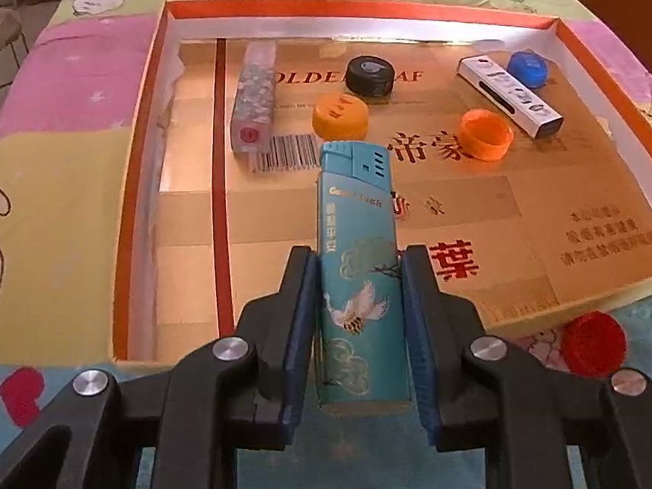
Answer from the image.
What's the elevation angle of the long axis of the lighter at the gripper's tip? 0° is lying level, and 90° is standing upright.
8 degrees
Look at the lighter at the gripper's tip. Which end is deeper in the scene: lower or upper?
the upper end
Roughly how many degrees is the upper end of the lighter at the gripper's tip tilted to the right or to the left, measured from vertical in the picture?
3 degrees to the left
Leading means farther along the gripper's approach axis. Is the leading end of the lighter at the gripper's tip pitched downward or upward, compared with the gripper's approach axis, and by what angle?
37 degrees upward
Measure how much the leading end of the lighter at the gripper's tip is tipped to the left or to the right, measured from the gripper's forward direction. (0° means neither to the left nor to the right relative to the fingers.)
3 degrees to the left
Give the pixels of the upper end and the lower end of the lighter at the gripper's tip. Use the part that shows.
column 354, row 139 and column 366, row 409
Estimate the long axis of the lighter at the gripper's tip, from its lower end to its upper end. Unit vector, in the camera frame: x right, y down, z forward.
(0.00, -0.90, 0.43)
